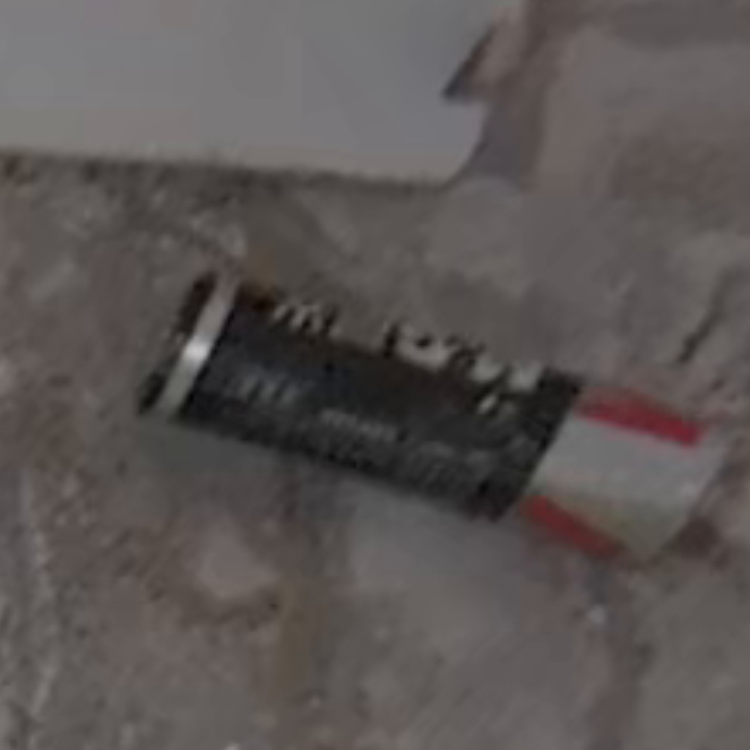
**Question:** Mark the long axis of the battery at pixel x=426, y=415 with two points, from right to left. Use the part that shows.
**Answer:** x=706, y=498 and x=168, y=338

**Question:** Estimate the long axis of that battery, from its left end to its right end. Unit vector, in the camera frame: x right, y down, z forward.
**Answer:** x=0.91, y=0.41, z=0.10

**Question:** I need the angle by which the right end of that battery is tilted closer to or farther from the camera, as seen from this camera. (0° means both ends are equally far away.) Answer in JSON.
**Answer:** {"direction": "farther", "degrees": 7}

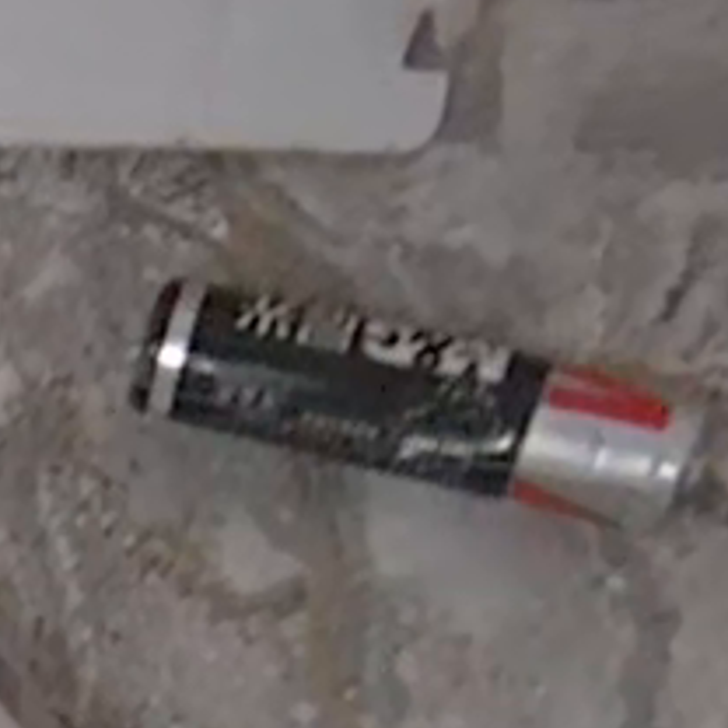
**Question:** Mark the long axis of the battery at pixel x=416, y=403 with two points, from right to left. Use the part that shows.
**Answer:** x=704, y=468 and x=147, y=341

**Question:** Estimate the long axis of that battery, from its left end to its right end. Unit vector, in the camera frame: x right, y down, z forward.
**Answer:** x=0.96, y=0.28, z=-0.01

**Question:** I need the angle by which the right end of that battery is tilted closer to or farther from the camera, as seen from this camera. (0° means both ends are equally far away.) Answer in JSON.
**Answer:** {"direction": "none", "degrees": 0}

